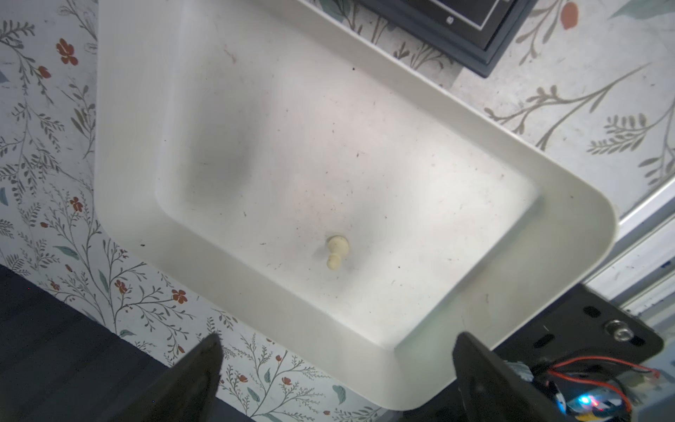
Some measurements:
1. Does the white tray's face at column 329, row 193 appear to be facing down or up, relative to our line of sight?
Down.
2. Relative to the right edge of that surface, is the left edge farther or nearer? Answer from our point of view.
Farther.
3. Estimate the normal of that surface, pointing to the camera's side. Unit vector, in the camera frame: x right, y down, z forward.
[-0.20, 0.38, -0.90]
